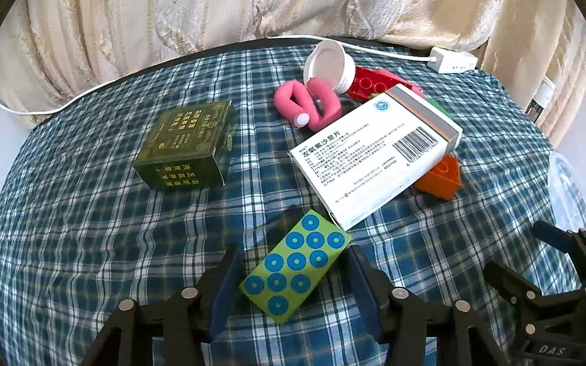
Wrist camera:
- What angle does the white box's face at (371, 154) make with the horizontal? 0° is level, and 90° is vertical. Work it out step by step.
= Normal (right, down, forward): (-0.35, -0.47, -0.81)
Up: (0.01, -0.60, -0.80)
Result: 22°
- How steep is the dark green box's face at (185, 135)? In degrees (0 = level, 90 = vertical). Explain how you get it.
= Normal (right, down, forward): (-0.02, -0.62, -0.79)
Up: (0.01, -0.60, -0.80)
Result: 2°
